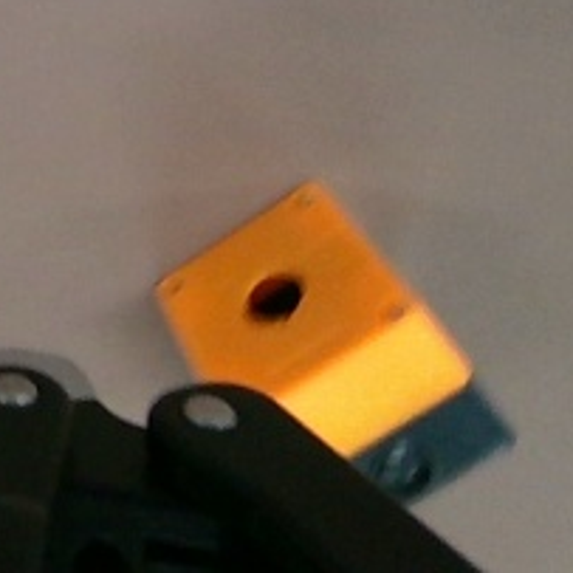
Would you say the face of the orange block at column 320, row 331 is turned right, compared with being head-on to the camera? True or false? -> false
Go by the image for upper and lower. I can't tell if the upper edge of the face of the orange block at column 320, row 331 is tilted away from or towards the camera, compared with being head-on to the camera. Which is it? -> away
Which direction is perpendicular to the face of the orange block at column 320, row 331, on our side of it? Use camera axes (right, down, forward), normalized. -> (-0.46, -0.57, -0.68)
